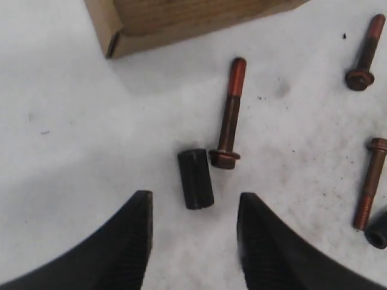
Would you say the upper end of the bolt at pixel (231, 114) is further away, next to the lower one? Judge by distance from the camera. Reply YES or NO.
YES
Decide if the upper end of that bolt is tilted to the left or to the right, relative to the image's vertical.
To the right.
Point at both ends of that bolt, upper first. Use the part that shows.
(240, 57) and (222, 168)
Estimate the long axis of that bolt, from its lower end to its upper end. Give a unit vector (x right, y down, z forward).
(0.17, -0.97, 0.15)
